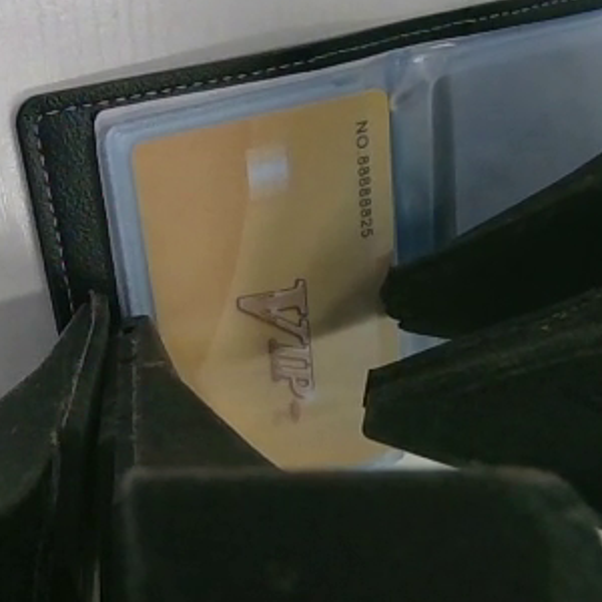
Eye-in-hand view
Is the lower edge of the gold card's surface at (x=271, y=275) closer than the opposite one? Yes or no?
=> no
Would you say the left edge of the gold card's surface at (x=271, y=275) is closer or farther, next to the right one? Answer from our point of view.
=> closer
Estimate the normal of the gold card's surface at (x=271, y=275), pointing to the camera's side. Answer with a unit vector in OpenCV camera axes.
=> (0.50, 0.32, -0.80)
